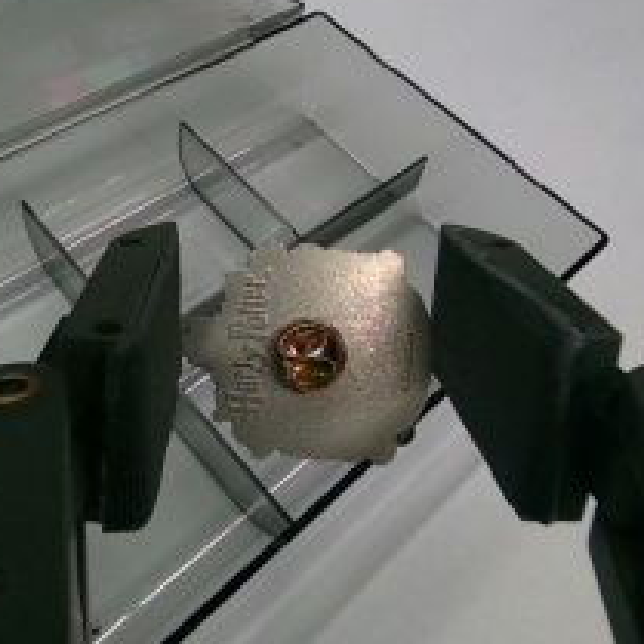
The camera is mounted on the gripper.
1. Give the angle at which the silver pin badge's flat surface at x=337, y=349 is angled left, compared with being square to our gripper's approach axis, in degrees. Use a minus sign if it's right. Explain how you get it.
Normal (right, down, forward): [0.02, 0.02, -1.00]
Fingers: [-0.08, -0.37, 0.93]
Result: 4
